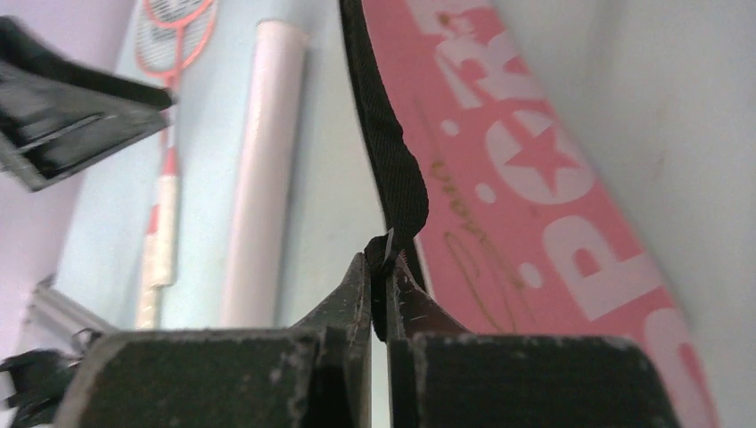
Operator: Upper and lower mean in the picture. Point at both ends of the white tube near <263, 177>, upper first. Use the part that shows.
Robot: <285, 22> and <244, 327>
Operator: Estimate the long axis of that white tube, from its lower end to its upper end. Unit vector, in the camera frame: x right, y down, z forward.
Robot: [0.08, -0.98, 0.16]
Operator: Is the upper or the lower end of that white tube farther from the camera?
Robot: upper
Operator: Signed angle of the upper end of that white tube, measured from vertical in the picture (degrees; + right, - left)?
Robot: 8
